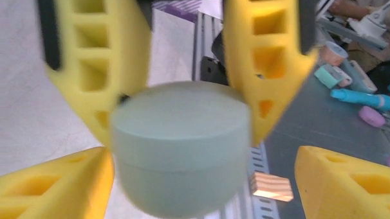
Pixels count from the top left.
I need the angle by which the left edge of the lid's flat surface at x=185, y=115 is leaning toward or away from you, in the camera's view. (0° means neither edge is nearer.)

Away from me by 5°.

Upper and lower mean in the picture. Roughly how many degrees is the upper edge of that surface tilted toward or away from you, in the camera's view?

Away from me by 64°.

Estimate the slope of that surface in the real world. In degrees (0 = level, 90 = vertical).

33°.

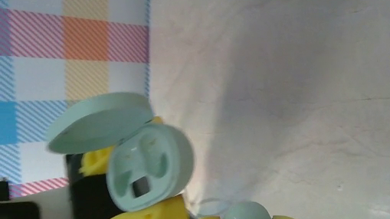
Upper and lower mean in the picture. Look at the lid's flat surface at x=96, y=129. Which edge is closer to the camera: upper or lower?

The upper edge.

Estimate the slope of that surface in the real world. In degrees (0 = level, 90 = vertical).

89°.

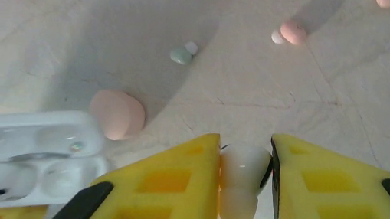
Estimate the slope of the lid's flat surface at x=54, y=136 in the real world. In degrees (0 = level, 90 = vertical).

45°.

